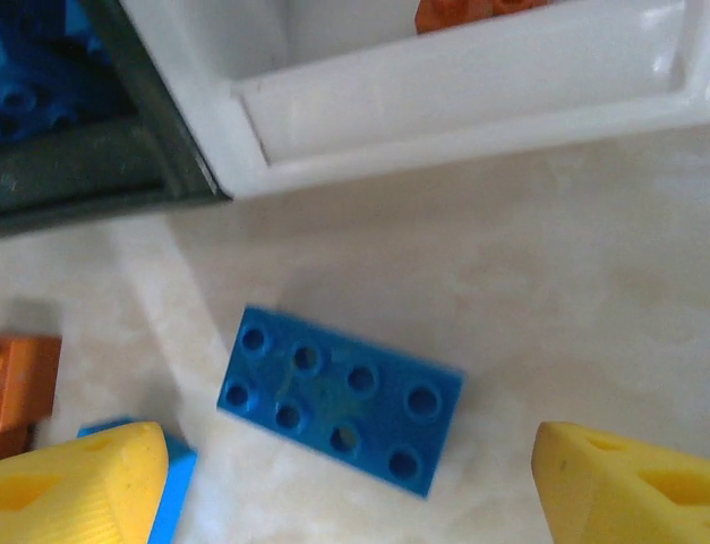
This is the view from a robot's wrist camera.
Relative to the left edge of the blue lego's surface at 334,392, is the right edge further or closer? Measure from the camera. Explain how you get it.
Normal (right, down, forward): [-0.30, -0.11, -0.95]
Result: Closer

